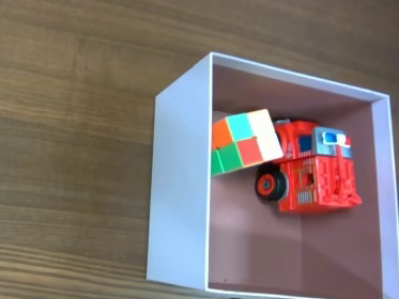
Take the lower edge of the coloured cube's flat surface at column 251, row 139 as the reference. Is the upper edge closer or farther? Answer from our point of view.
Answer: Farther
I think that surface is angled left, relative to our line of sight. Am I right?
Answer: No
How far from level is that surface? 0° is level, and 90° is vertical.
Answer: 5 deg
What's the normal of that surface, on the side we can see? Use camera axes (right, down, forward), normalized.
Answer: x=0.49, y=-0.23, z=-0.84
